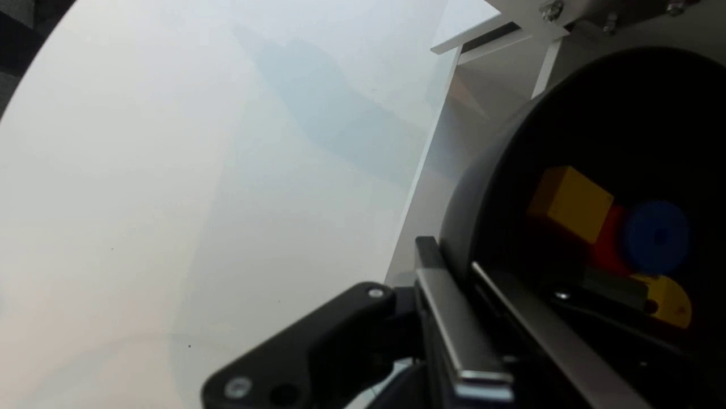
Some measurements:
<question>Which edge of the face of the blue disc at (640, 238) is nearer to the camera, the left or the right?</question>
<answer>left</answer>
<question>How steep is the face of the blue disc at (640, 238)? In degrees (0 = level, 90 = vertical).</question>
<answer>12°</answer>
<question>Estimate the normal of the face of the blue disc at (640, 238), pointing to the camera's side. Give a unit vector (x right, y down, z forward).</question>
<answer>(0.17, -0.02, -0.99)</answer>
